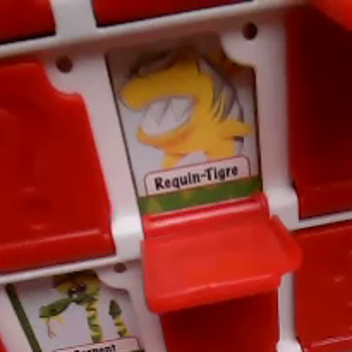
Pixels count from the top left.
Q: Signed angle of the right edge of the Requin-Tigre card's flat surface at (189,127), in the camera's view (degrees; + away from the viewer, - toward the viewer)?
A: 6
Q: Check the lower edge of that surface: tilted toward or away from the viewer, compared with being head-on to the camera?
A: Away.
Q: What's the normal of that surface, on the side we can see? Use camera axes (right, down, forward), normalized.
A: (0.08, 0.40, -0.91)
